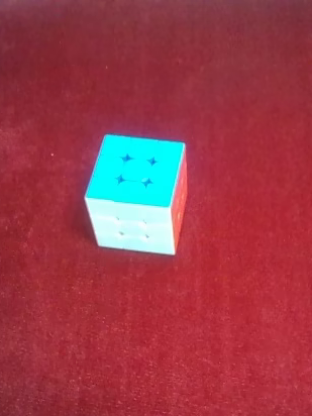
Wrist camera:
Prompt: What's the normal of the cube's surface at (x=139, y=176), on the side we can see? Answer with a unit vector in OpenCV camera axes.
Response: x=-0.08, y=-0.61, z=-0.79

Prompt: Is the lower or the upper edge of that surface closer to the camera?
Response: lower

